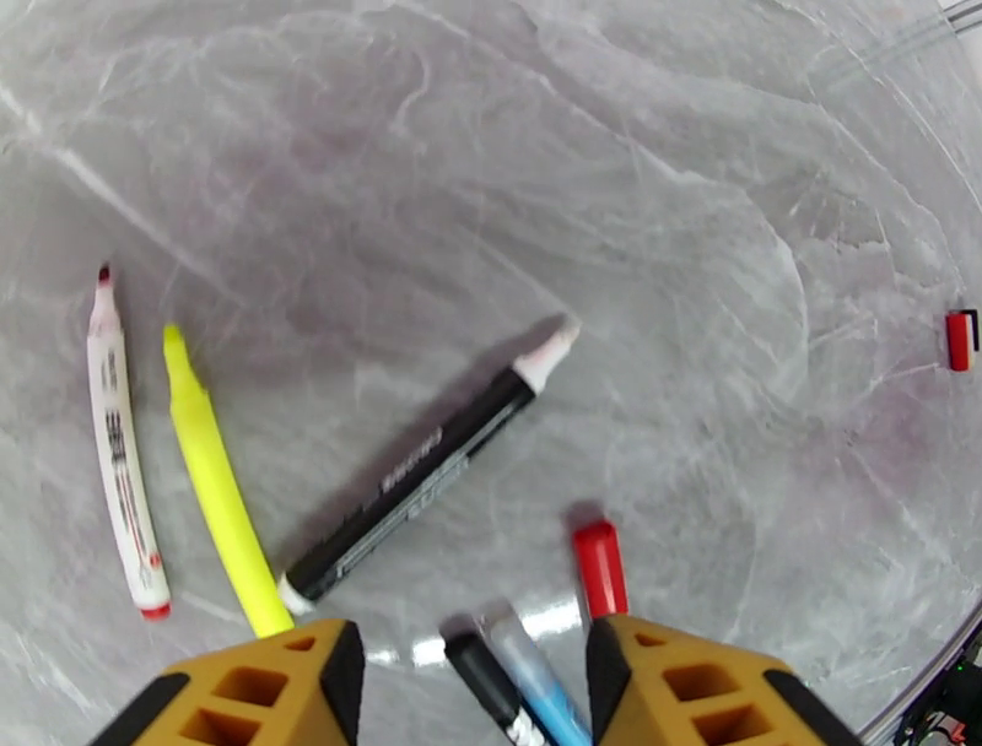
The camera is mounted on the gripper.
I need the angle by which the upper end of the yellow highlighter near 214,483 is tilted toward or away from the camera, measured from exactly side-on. toward the camera by 7°
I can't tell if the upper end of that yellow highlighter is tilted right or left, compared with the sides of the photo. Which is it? left
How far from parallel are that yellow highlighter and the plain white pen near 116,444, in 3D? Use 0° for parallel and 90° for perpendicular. 10°
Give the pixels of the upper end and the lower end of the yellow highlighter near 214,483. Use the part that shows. 170,325 and 277,634
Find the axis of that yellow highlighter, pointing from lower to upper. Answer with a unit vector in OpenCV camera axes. (-0.27, -0.96, -0.06)
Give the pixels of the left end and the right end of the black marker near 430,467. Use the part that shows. 284,604 and 577,326
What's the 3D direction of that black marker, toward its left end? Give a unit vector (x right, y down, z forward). (-0.72, 0.68, -0.17)
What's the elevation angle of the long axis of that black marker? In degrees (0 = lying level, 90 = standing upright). 3°
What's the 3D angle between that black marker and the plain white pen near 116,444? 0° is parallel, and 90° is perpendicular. 53°
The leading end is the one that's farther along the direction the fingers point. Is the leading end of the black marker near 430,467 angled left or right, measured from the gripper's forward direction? right
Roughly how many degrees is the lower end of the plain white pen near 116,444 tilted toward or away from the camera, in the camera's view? away from the camera by 4°
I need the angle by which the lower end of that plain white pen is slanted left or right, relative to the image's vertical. right by 8°
